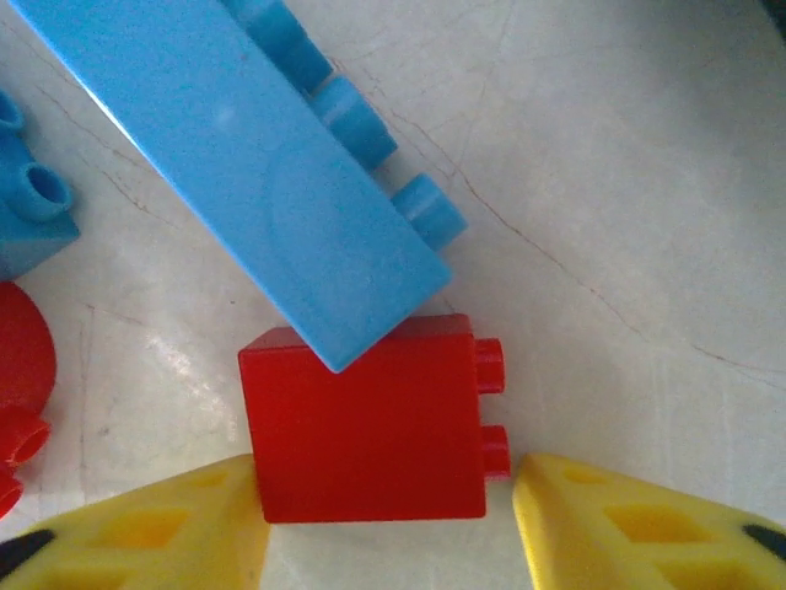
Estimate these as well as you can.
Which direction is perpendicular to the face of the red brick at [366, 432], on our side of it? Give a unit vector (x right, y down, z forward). x=-0.08, y=0.21, z=-0.97
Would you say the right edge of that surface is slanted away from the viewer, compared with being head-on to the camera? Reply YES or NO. NO
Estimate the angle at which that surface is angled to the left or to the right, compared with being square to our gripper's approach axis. 5° left
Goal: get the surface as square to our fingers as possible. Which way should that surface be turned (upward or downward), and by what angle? turn it 14° down
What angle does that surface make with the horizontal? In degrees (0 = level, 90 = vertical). 2°
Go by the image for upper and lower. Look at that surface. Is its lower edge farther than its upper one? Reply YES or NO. YES
